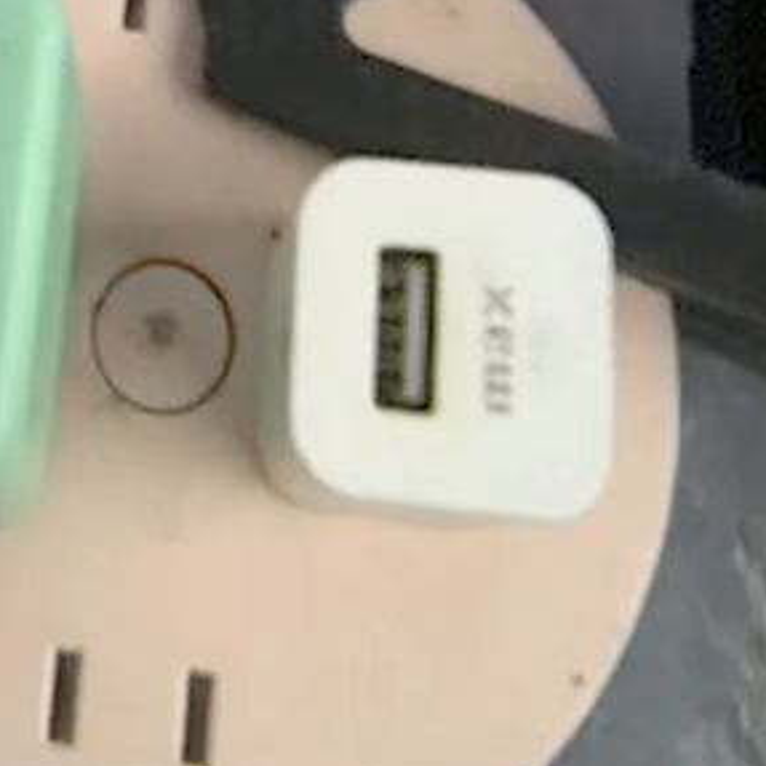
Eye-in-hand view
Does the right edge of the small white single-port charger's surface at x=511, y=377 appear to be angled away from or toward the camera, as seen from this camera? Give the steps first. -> Normal (right, down, forward): x=0.18, y=-0.10, z=-0.98
Result: Away
